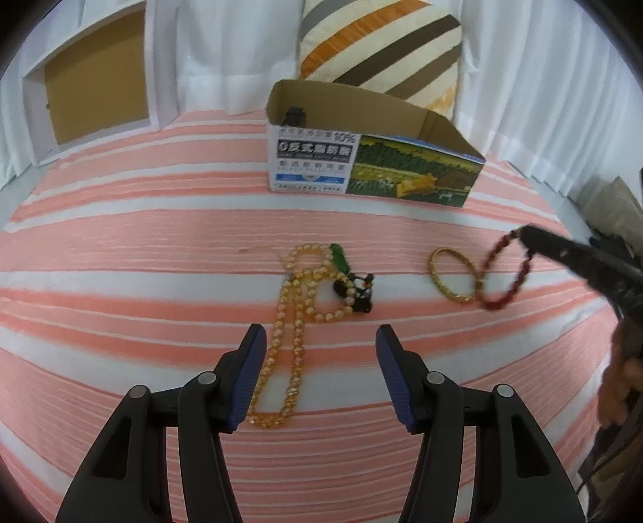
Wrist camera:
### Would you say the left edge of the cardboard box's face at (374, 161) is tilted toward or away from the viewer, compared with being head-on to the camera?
Toward.

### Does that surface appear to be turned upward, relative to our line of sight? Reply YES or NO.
NO

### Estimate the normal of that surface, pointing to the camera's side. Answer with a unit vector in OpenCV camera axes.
(0.12, 0.79, -0.60)

